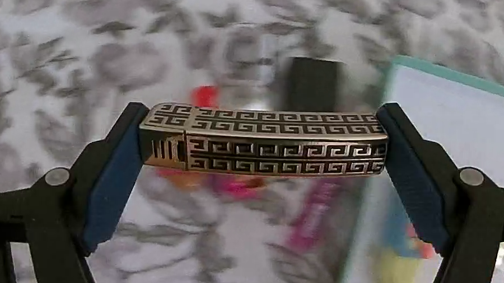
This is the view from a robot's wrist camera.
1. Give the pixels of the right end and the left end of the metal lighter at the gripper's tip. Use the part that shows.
(387, 145) and (138, 133)
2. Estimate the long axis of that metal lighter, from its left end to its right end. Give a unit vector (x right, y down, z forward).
x=1.00, y=0.05, z=-0.03
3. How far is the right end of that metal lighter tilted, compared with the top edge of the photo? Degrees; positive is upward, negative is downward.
-3
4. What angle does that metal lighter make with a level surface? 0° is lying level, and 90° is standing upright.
5 deg
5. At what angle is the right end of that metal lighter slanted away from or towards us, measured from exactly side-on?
0 deg
